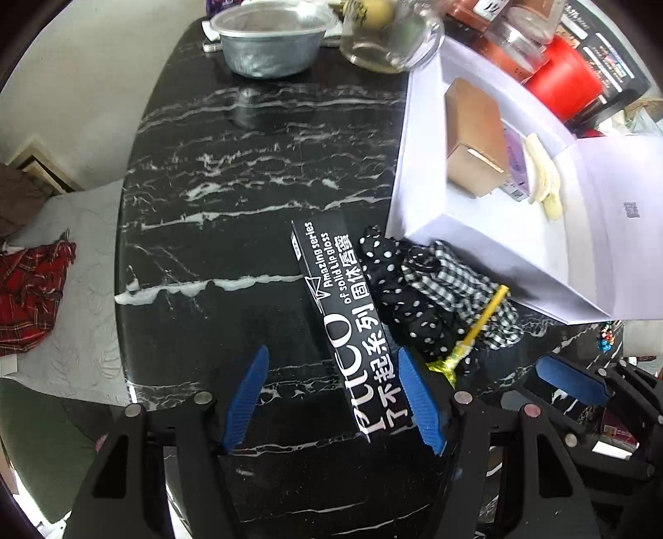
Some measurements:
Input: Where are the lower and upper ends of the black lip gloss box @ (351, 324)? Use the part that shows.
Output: (390, 433) and (312, 214)
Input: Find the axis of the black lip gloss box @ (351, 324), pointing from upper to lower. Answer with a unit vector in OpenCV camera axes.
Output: (0.34, 0.93, -0.14)
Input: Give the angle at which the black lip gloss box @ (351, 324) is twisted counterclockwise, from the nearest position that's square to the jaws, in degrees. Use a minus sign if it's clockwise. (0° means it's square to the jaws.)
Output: 21
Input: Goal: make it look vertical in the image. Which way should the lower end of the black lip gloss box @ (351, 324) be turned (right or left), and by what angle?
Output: Turn it left by 20°.
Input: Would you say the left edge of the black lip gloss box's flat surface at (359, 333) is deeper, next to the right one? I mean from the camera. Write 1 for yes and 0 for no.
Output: 0
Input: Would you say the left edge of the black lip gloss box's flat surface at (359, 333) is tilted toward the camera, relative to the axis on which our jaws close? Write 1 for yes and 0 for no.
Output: 1
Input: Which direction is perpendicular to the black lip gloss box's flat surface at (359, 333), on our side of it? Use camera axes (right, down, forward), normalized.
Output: (0.16, -0.20, -0.97)
